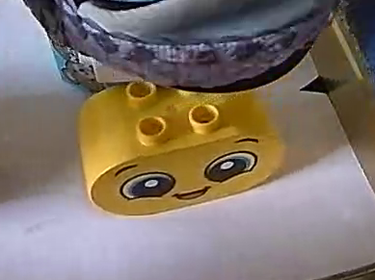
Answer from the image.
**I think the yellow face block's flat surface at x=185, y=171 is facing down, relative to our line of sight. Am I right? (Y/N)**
Y

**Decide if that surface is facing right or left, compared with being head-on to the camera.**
right

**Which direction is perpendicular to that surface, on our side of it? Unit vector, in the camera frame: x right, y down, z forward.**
(0.25, 0.76, -0.59)

